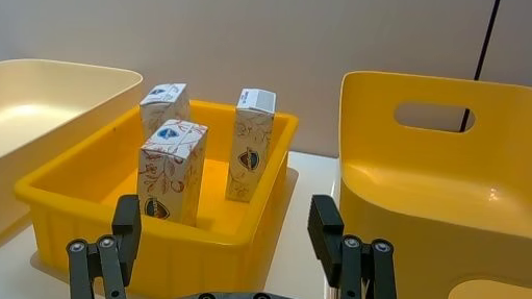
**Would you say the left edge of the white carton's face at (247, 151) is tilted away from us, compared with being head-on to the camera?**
yes

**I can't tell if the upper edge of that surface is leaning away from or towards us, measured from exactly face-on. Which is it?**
towards

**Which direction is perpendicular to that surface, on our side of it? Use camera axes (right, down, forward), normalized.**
x=-0.15, y=0.41, z=-0.90

